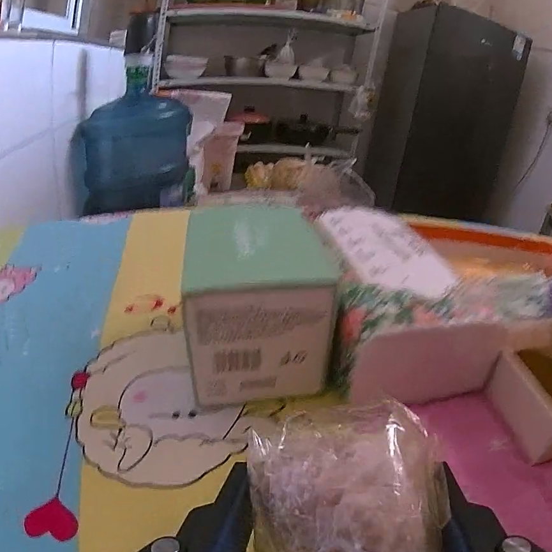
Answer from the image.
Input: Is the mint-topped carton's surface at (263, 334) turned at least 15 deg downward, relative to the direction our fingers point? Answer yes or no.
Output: yes
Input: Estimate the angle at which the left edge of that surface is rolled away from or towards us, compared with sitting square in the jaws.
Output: 17 deg towards
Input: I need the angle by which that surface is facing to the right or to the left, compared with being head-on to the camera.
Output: 10 deg right
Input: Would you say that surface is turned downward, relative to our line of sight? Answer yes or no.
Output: yes
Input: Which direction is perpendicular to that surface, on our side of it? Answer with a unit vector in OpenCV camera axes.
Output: [0.16, 0.46, -0.88]
